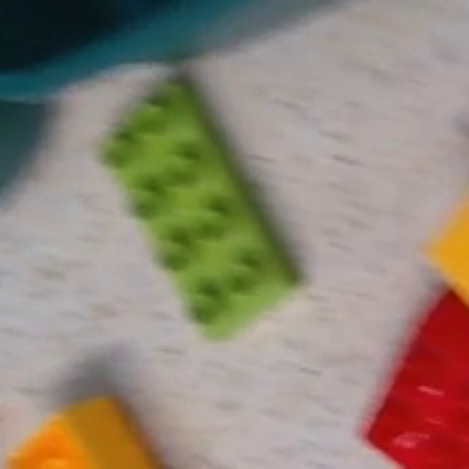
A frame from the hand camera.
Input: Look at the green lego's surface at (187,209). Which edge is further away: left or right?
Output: left
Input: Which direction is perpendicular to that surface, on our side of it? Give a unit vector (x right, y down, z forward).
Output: [-0.63, 0.11, -0.77]
